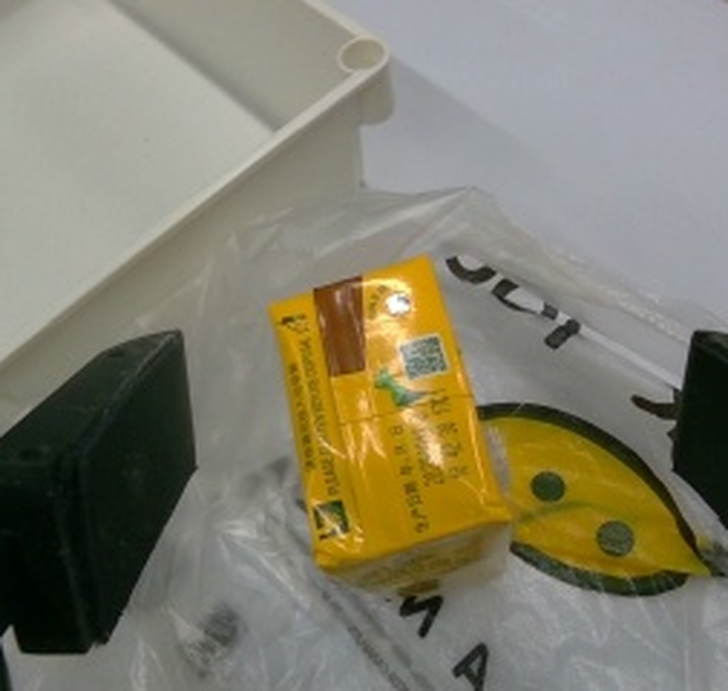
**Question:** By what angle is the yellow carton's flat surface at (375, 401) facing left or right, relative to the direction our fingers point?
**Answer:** 10° left

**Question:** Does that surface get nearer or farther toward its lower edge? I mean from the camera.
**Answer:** nearer

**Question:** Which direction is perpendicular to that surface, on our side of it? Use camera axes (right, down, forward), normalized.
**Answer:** x=-0.17, y=-0.42, z=-0.89

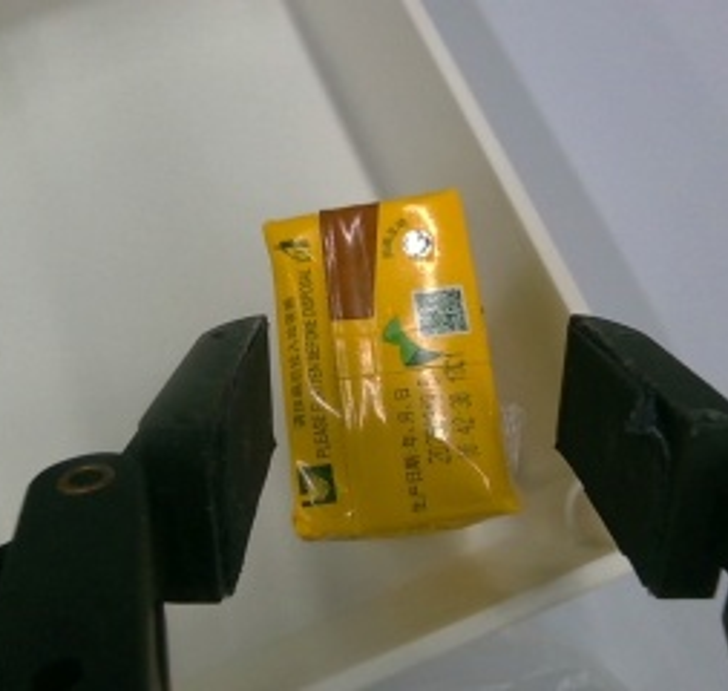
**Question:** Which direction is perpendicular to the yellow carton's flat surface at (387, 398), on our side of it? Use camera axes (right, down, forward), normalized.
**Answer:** x=-0.21, y=-0.19, z=-0.96

